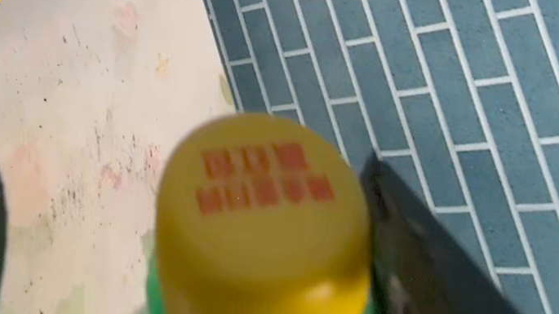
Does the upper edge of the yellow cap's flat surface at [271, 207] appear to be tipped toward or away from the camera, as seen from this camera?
away from the camera
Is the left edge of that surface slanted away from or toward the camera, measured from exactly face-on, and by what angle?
7° toward the camera
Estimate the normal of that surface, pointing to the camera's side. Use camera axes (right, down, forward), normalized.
x=0.12, y=-0.52, z=-0.84
